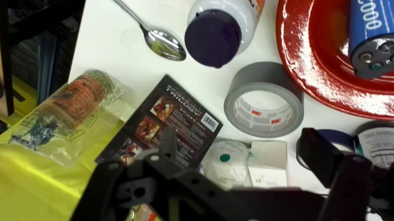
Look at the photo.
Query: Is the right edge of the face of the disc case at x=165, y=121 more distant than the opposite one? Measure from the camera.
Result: Yes.
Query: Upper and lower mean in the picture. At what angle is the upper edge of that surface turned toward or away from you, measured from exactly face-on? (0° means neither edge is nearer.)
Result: Away by 5 degrees.
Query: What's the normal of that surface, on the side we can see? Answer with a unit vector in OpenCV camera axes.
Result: [0.45, -0.12, -0.89]
